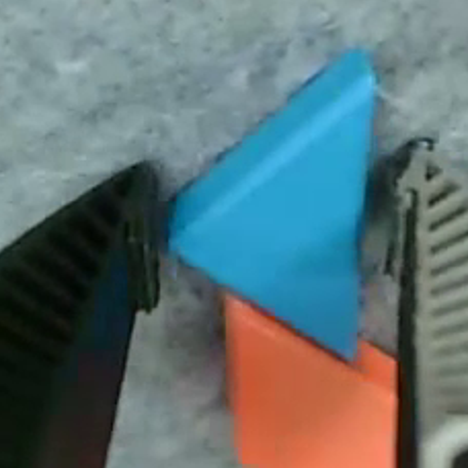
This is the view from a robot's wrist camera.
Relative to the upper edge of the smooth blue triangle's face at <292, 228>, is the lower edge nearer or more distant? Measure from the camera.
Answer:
more distant
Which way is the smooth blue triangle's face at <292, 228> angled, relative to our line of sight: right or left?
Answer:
right
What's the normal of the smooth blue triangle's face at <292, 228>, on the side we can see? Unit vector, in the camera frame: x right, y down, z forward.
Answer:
[0.08, 0.67, -0.74]
